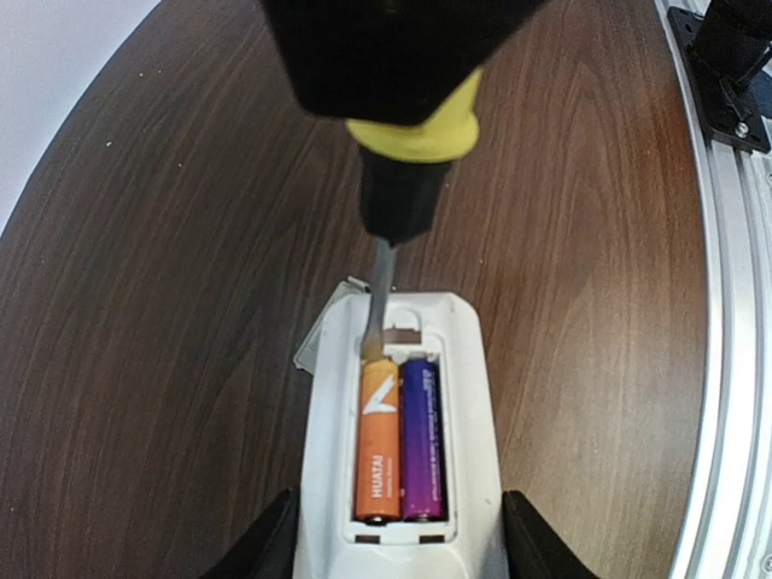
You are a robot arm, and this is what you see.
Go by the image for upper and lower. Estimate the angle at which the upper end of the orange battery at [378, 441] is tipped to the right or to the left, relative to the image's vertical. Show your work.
Ends: upper [379, 359]; lower [378, 524]
Result: 0°
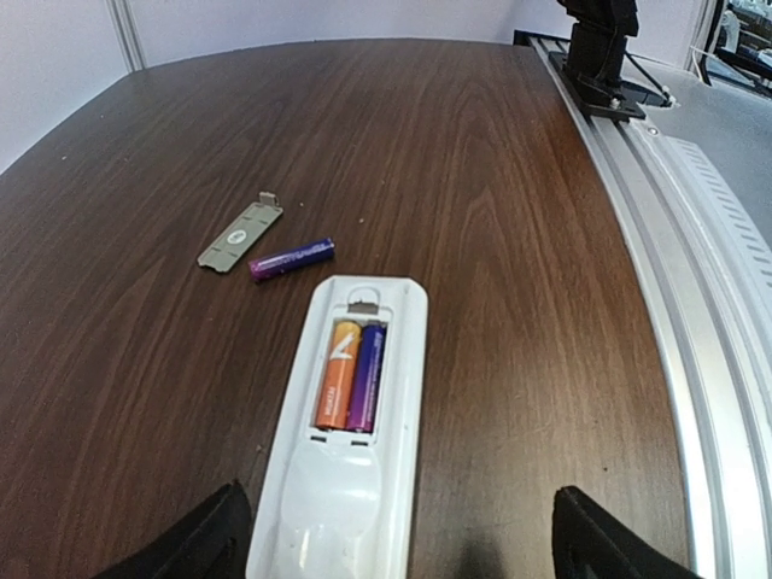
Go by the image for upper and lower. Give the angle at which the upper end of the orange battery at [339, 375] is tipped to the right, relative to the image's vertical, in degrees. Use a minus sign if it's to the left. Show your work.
Ends: upper [351, 321]; lower [328, 428]
Result: 12
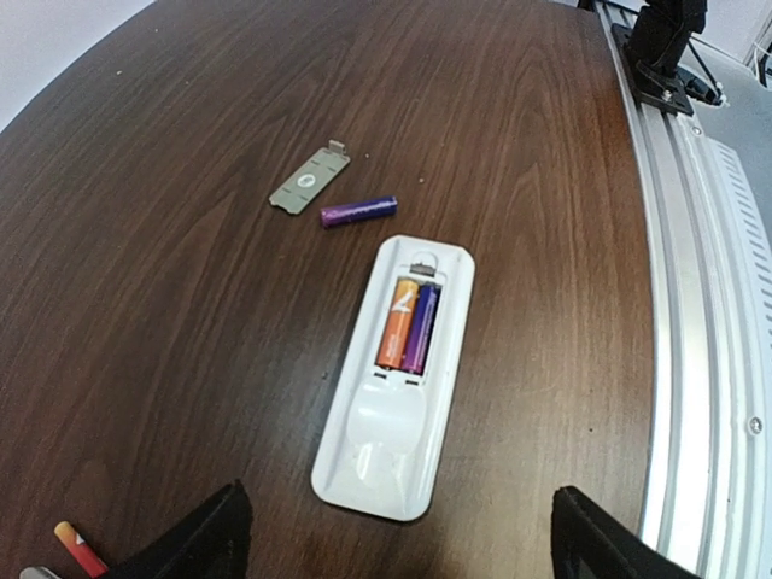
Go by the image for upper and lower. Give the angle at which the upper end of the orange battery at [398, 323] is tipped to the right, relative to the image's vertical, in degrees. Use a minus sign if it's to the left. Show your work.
Ends: upper [409, 280]; lower [387, 367]
Result: 14
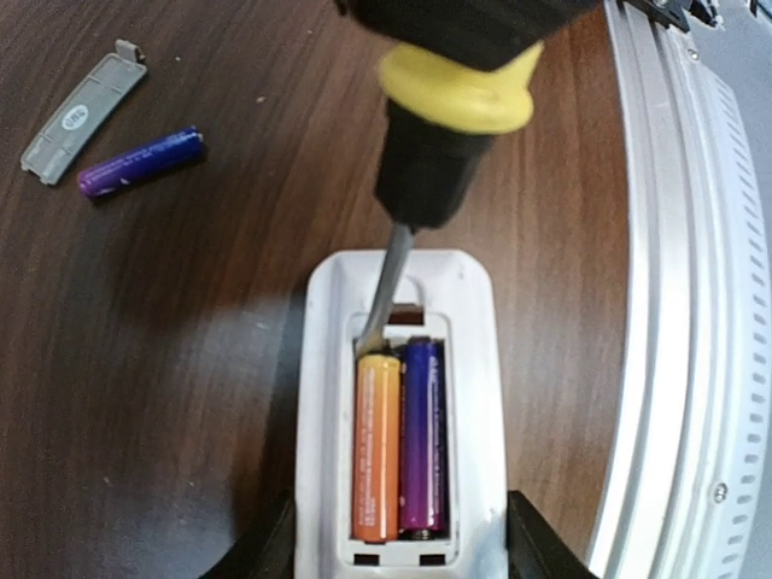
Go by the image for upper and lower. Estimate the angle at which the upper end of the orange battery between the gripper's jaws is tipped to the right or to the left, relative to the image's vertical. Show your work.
Ends: upper [379, 355]; lower [376, 542]
Result: 1° right
